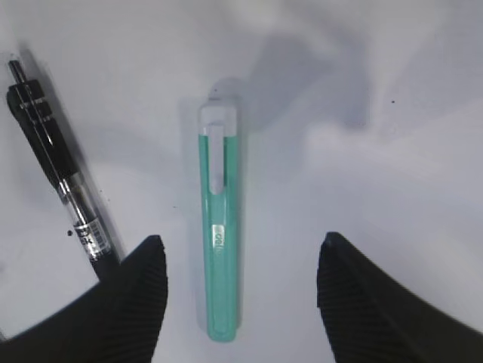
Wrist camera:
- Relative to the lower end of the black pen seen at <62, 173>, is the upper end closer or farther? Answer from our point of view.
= closer
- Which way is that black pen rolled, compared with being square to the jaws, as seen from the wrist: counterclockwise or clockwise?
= counterclockwise
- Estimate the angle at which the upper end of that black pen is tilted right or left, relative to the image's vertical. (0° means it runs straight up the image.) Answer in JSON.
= {"direction": "left", "degrees": 26}
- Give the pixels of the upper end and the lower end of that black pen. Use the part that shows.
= <8, 61> and <111, 274>
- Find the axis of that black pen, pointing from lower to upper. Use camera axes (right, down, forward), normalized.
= (-0.27, -0.89, -0.37)
